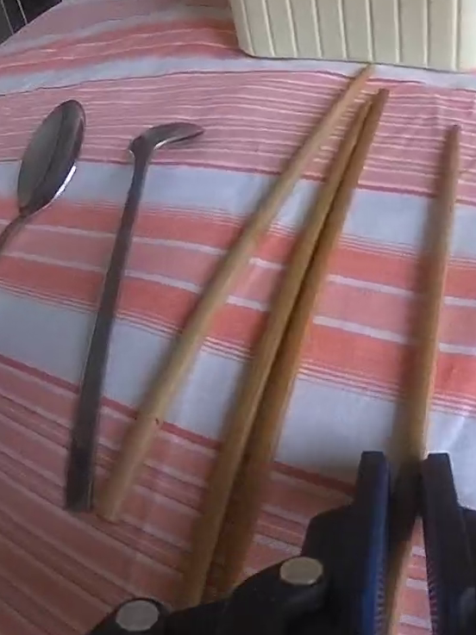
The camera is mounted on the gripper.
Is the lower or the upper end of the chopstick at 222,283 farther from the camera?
The upper end.
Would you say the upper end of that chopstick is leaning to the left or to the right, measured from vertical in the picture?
To the right.
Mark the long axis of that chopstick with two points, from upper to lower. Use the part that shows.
370,65 and 101,516
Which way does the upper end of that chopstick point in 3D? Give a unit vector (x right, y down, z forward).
(0.43, -0.78, 0.46)
